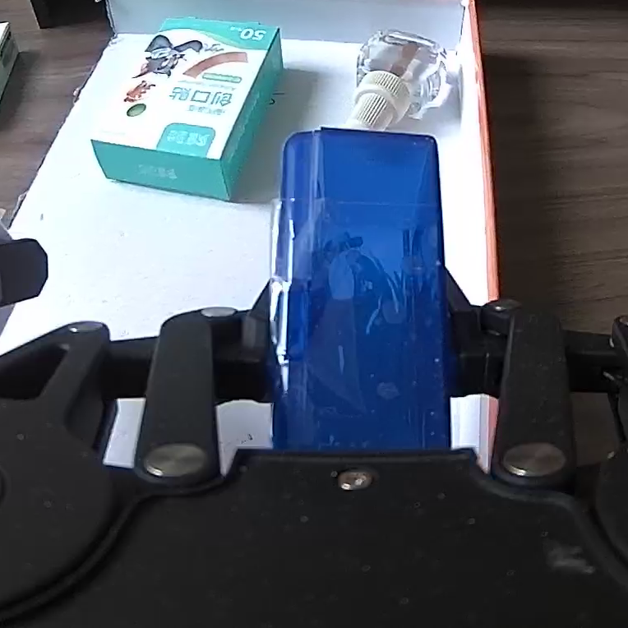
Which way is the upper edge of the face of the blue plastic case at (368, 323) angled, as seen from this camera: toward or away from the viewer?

away

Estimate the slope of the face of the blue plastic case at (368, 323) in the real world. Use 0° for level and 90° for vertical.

13 deg

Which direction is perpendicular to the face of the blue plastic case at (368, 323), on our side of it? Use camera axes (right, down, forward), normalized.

(0.04, -0.27, -0.96)

